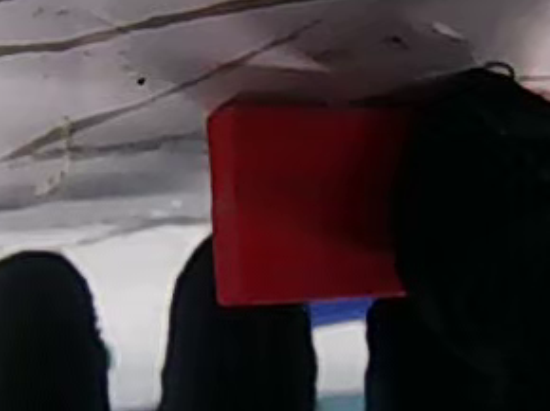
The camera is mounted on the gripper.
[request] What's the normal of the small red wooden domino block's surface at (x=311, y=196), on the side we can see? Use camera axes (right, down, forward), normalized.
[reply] x=0.25, y=0.15, z=-0.96
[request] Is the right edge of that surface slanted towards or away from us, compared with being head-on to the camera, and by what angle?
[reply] 16° away from us.
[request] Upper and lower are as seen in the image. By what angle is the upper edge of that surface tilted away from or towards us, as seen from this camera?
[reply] 9° towards us.
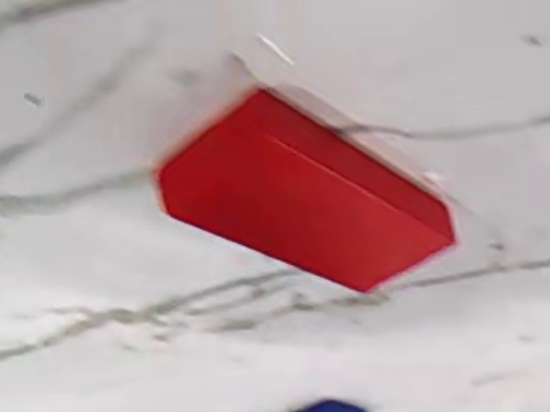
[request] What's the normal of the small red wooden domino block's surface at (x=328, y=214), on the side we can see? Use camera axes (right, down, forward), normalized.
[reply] x=0.15, y=0.83, z=-0.55
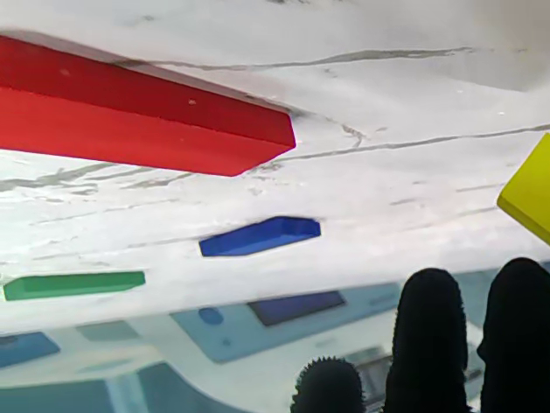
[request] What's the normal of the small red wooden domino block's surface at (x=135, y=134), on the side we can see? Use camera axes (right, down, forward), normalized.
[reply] x=0.17, y=0.95, z=-0.26
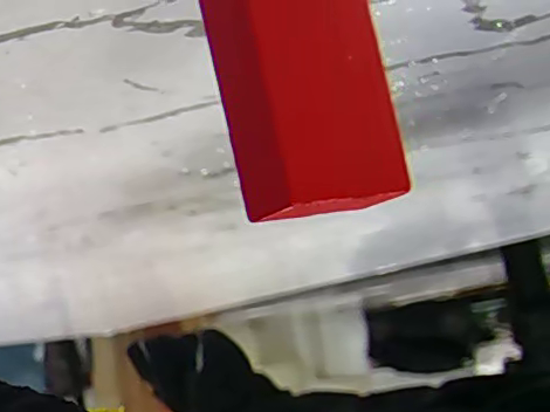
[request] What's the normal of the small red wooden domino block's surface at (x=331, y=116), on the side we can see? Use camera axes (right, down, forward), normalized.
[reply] x=0.69, y=-0.27, z=-0.67
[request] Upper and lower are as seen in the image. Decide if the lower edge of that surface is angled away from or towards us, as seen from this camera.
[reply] Towards us.
